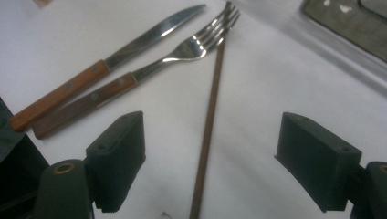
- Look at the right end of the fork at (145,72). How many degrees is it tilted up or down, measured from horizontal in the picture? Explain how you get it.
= Ends: right (242,19); left (34,134)
Result: Up by 29°
